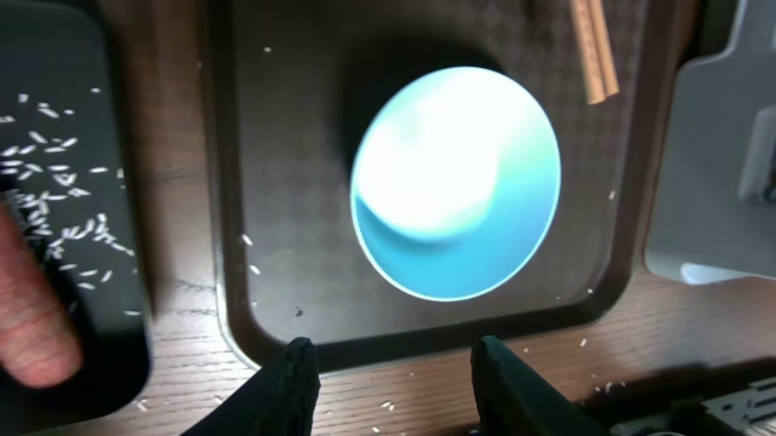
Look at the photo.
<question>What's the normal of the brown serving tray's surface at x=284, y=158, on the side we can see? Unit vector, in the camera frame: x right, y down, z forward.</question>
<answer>x=0.33, y=0.21, z=-0.92</answer>
